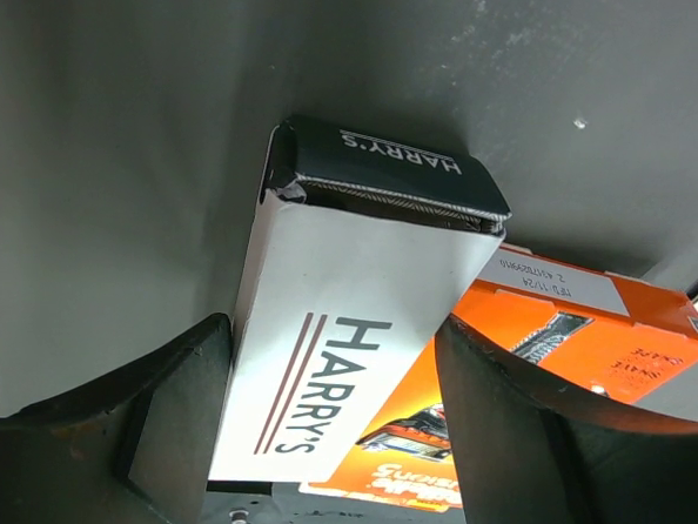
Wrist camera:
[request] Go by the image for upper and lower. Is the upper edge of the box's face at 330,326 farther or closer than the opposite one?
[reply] closer
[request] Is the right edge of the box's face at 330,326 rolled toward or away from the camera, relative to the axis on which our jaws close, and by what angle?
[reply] away by 6°
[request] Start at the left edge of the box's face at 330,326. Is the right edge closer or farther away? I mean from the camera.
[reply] farther away
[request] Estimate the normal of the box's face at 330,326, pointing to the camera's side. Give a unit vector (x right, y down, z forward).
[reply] (0.12, 0.71, -0.70)
